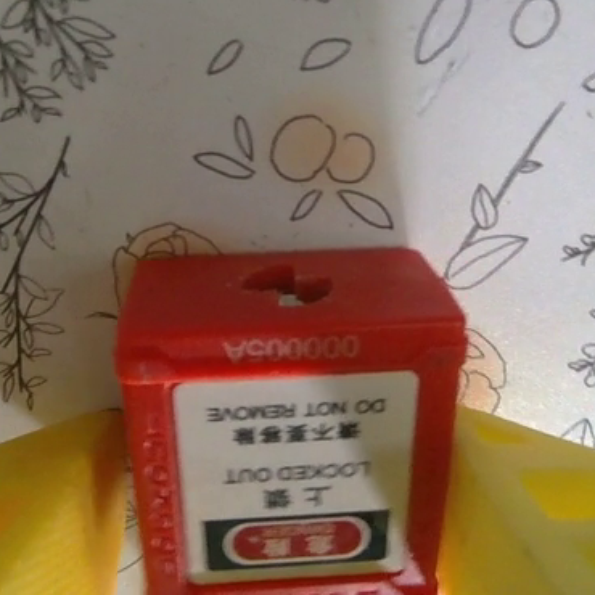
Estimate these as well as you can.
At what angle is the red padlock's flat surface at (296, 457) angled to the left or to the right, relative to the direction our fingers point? 4° right.
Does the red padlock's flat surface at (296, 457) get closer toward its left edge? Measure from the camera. Yes.
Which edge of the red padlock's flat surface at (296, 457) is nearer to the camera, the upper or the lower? Upper.
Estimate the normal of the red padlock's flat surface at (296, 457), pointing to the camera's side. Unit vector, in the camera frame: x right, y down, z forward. x=0.11, y=0.50, z=-0.86
